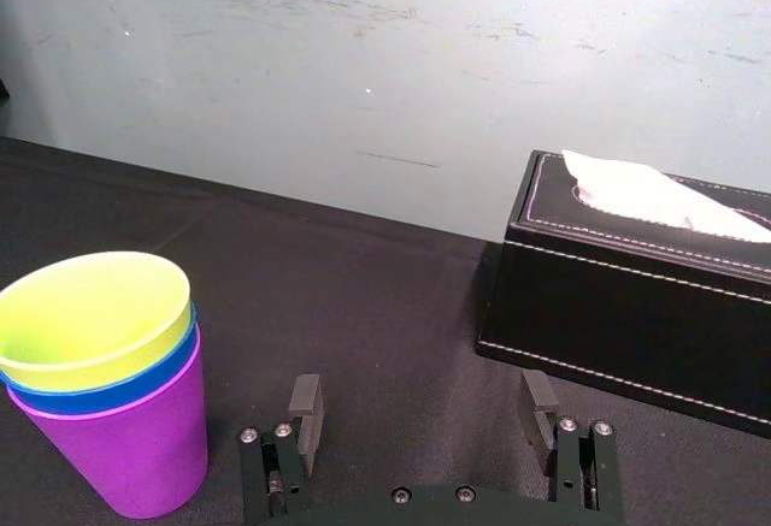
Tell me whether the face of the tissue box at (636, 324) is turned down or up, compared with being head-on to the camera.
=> down
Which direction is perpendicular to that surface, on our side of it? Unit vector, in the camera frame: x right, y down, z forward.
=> x=-0.35, y=0.50, z=-0.79
